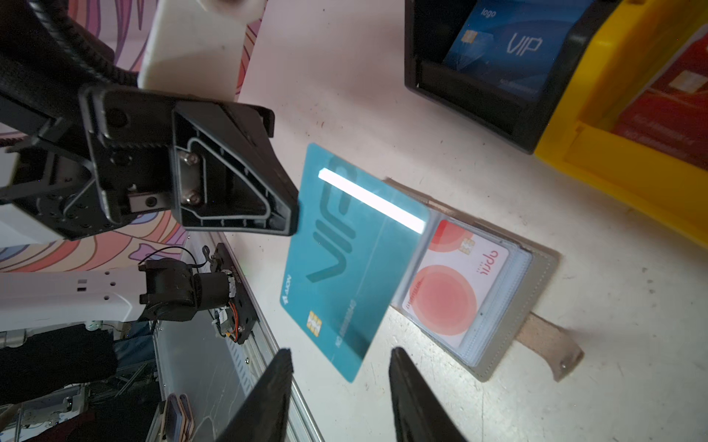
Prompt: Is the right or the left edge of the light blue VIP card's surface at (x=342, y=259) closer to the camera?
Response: Right.

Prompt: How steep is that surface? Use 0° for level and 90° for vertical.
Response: 17 degrees.

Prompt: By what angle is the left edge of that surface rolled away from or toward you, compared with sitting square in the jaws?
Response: Away by 41 degrees.

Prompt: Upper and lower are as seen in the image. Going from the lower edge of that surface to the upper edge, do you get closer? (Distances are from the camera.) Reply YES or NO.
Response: YES

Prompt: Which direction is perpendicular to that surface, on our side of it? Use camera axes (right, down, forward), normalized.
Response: [-0.61, 0.22, -0.77]

